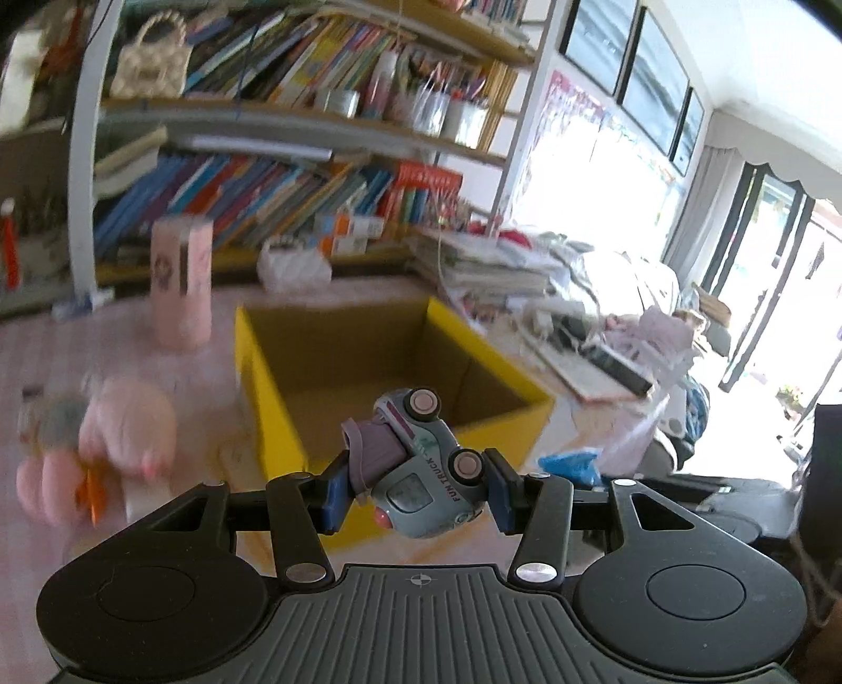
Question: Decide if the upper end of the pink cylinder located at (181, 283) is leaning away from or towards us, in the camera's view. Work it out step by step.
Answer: Ends: upper (181, 214); lower (185, 351)
Axis, lower to upper (right, down, forward): [0.22, -0.86, -0.46]
Result: Towards.

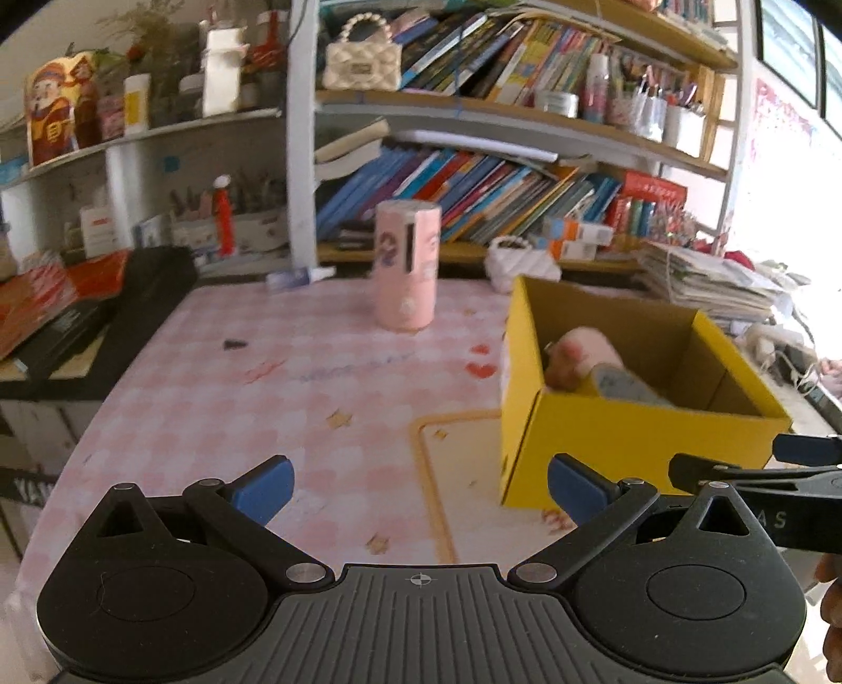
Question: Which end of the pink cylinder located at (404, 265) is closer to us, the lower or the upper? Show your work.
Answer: Ends: lower (403, 331); upper (406, 200)
Axis, upper to lower (right, down, forward): [-0.04, 0.87, 0.48]
Result: Upper.

